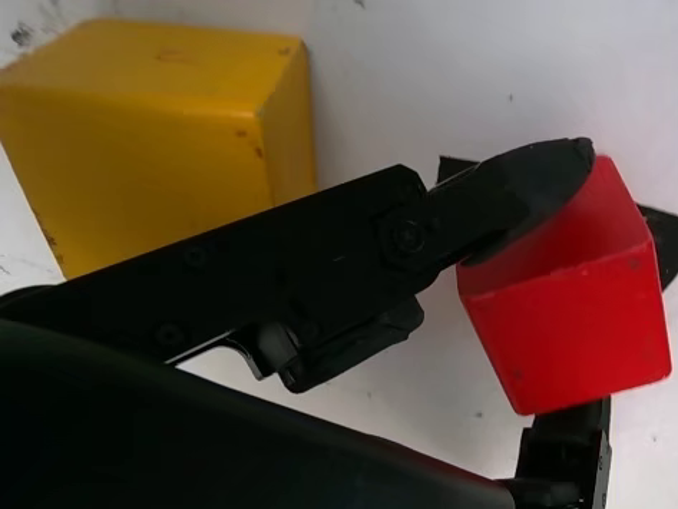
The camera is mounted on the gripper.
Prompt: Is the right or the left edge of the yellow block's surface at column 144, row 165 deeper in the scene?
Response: Left.

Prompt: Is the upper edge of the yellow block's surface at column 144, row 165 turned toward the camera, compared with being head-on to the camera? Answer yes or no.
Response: Yes.

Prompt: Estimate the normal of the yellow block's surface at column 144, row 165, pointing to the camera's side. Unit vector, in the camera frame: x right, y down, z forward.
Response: (-0.12, 0.51, -0.85)

